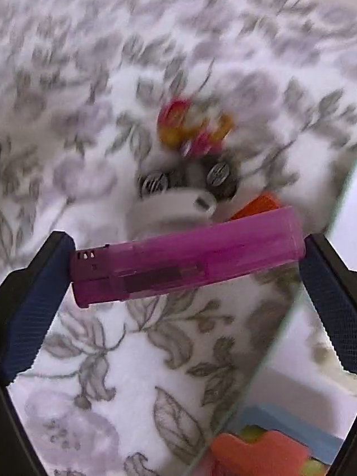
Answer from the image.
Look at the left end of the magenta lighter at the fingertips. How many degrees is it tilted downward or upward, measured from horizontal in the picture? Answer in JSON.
{"direction": "down", "degrees": 13}
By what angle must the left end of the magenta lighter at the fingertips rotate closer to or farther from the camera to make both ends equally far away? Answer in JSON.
{"turn": "closer", "degrees": 1}
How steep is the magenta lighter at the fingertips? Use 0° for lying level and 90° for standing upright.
5°.
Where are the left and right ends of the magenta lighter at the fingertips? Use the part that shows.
(71, 283) and (302, 229)
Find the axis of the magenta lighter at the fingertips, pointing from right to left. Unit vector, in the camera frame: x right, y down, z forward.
x=-0.97, y=0.23, z=0.03
